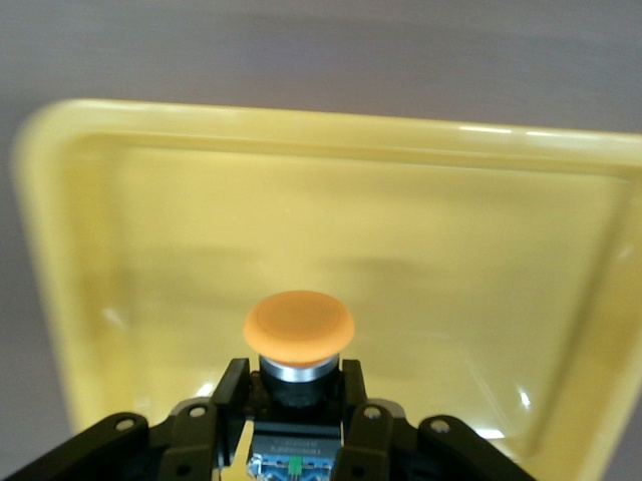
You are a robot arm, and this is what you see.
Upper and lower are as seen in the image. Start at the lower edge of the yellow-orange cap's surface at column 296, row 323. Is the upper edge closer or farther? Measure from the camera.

Farther

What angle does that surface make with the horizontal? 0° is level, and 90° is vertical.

81°

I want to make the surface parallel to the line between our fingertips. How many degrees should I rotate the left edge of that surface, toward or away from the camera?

Turn it 1° toward the camera

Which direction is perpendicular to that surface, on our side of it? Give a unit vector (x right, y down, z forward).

x=-0.03, y=-0.87, z=-0.49

